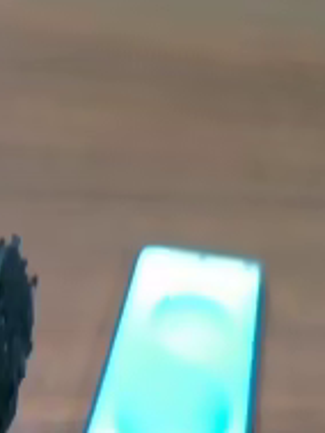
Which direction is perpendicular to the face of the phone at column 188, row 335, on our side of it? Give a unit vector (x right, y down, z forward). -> [0.12, -0.73, -0.67]
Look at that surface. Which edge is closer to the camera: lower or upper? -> the lower edge
